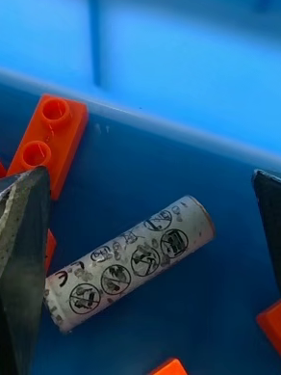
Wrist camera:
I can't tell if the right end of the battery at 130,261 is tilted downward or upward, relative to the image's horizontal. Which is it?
Up.

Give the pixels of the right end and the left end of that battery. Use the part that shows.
206,212 and 49,311

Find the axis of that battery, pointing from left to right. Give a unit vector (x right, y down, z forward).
[0.84, -0.49, 0.24]

